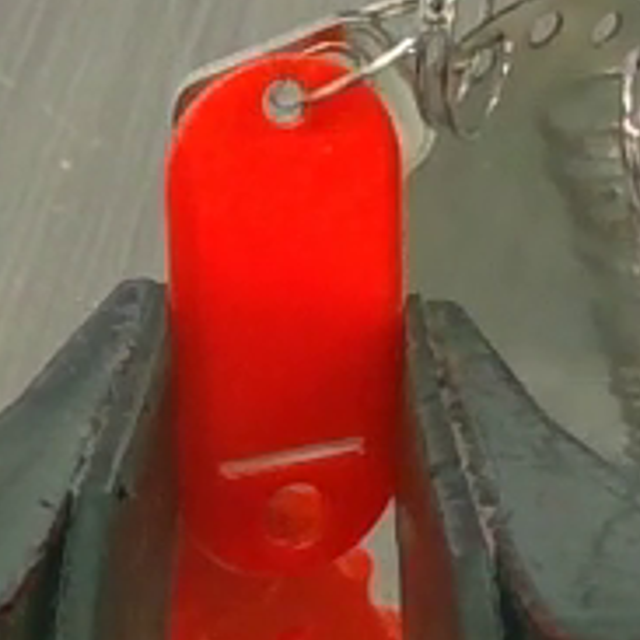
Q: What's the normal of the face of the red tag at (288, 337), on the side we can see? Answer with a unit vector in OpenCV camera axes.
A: (0.14, 0.39, -0.91)
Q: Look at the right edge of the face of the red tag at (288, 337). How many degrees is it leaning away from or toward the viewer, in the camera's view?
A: away from the viewer by 8°
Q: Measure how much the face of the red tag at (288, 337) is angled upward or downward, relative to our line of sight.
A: downward by 24°
